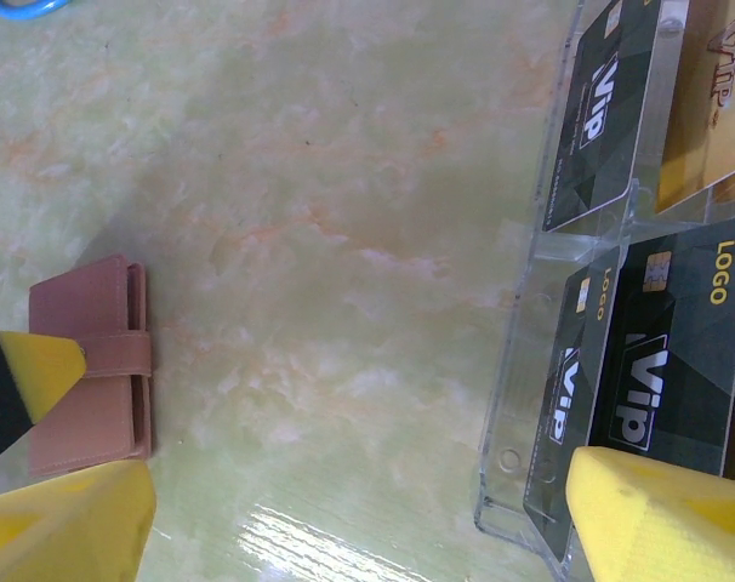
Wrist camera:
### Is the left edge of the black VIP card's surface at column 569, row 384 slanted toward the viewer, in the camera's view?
no

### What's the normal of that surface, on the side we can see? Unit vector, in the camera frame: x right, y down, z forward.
x=-0.97, y=-0.21, z=0.15

